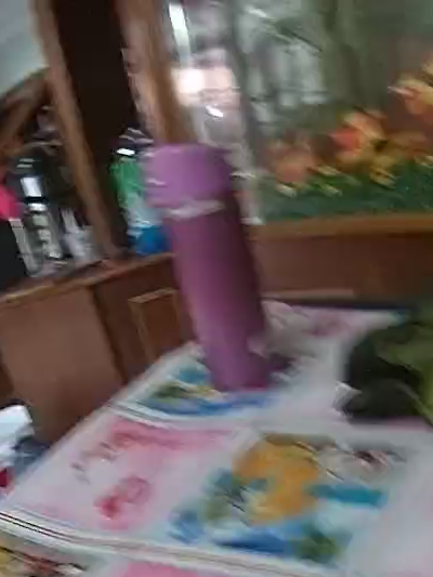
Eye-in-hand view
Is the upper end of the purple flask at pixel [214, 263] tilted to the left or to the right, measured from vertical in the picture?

left

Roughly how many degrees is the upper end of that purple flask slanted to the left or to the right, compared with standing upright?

3 degrees left

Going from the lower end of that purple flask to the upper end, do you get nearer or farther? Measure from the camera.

nearer

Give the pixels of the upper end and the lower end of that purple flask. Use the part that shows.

[176, 139] and [252, 390]

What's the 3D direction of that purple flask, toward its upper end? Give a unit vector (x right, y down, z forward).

x=-0.29, y=-0.93, z=-0.22

